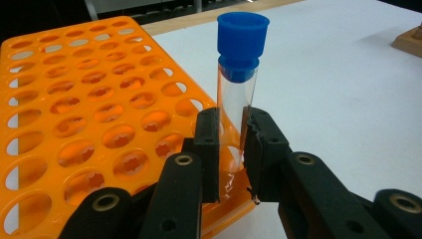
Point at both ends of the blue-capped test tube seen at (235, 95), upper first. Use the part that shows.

(243, 12) and (228, 171)

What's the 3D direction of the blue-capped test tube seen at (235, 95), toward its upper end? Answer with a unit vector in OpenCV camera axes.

x=0.00, y=-0.73, z=-0.69

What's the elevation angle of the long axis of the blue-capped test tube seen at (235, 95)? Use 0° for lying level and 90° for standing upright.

88°

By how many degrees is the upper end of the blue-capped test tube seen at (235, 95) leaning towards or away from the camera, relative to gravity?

away by 2°

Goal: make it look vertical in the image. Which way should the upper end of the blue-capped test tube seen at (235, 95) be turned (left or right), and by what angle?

turn it left by 5°

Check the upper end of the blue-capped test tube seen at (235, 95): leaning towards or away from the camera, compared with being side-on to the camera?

towards

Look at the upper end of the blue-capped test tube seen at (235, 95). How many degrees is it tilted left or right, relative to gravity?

left by 1°

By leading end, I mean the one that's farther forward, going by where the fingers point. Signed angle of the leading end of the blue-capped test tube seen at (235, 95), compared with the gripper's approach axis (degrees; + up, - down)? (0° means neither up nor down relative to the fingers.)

-64

